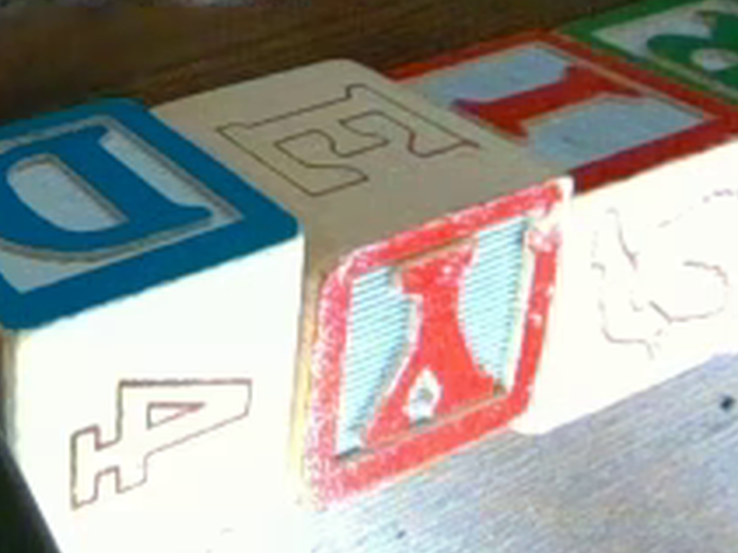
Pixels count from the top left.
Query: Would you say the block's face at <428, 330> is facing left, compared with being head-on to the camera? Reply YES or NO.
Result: NO
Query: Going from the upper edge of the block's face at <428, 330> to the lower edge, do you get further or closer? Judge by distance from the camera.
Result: Further
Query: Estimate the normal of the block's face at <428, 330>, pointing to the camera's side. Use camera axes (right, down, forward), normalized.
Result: [0.66, 0.46, -0.59]
